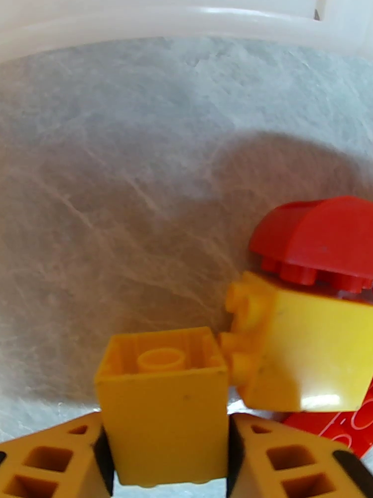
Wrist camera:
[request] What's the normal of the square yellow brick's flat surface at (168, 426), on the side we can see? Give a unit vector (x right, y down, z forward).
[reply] x=0.08, y=0.05, z=-1.00
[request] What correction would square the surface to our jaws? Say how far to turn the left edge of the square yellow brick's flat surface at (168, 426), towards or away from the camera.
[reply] Turn it 3° towards the camera
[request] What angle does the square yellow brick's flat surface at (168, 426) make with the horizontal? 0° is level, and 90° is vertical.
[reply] 2°
